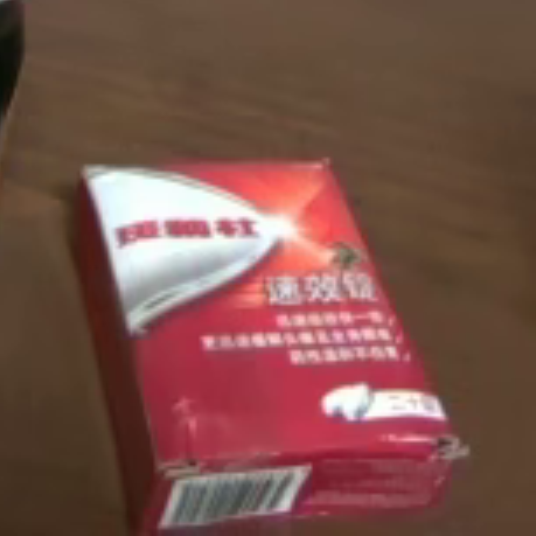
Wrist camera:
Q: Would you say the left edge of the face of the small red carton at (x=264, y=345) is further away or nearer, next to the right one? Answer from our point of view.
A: Nearer
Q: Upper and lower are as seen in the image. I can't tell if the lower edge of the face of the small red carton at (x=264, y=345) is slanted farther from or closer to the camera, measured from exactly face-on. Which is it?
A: Closer
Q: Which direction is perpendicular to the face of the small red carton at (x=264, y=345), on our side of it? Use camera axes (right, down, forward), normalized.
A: x=0.24, y=-0.60, z=-0.76
